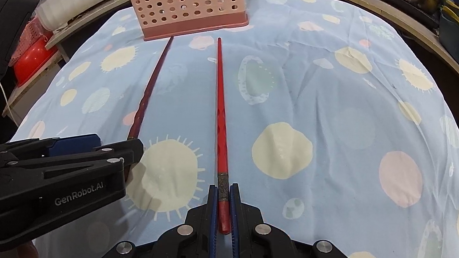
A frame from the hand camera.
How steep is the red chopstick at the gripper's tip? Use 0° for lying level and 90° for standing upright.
2 deg
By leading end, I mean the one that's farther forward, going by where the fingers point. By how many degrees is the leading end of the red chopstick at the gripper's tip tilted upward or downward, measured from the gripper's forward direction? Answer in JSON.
{"direction": "up", "degrees": 39}
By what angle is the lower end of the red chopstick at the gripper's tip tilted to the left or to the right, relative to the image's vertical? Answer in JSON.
{"direction": "right", "degrees": 2}
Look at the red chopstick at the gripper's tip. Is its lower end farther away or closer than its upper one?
closer
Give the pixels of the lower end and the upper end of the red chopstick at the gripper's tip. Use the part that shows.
224,234 and 219,38
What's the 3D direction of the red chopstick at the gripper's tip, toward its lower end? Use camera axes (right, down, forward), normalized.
x=0.05, y=0.77, z=-0.64
